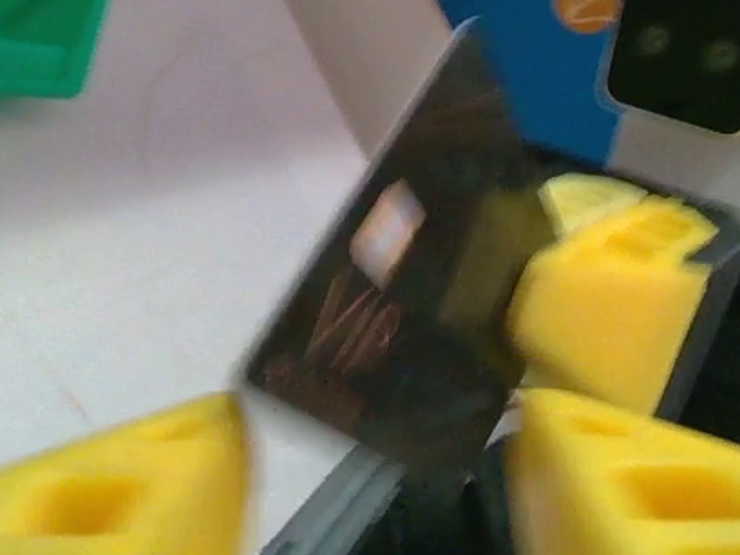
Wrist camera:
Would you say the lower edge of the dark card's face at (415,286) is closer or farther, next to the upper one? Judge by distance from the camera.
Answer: farther
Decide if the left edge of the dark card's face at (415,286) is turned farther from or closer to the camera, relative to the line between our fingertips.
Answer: closer
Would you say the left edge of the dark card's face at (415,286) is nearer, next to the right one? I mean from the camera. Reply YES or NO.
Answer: YES
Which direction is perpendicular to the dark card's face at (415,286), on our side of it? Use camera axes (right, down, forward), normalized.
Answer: (0.73, 0.36, -0.58)
